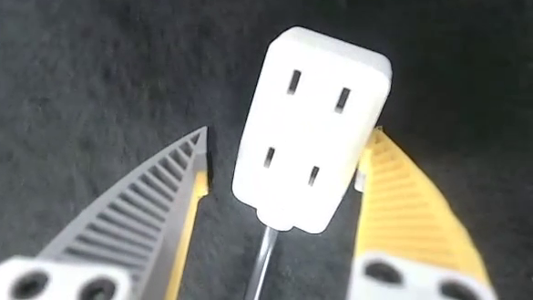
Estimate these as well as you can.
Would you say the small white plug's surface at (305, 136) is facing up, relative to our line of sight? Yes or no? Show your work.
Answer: Normal (right, down, forward): x=-0.31, y=0.43, z=-0.85
Result: No
